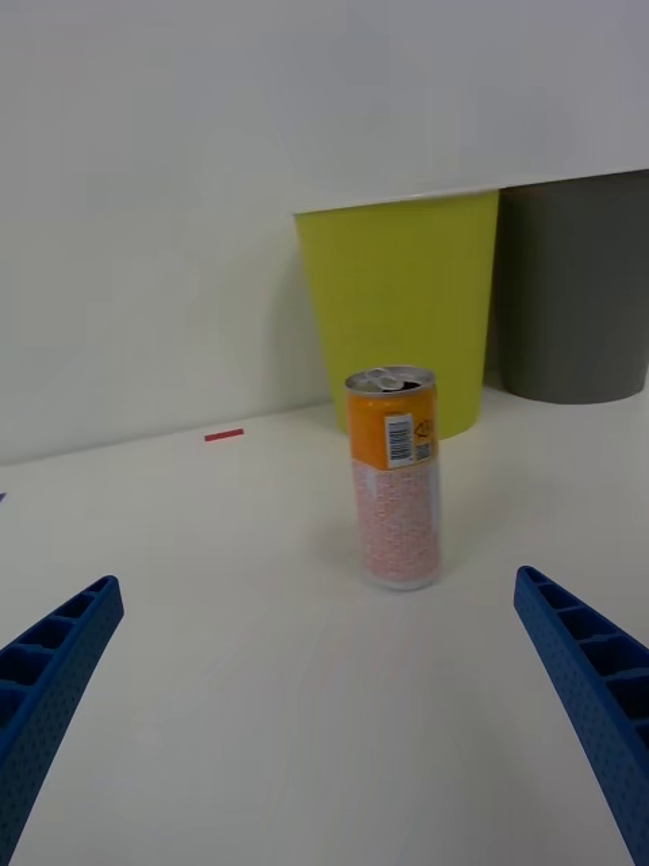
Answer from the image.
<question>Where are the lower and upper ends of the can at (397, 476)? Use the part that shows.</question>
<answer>(407, 589) and (387, 366)</answer>
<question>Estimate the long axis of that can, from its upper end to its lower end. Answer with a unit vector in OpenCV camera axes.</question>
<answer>[0.13, 0.92, 0.37]</answer>
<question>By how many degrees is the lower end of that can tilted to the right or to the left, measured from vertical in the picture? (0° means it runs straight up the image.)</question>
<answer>Right by 5°</answer>
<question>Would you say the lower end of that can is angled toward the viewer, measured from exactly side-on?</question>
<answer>No</answer>
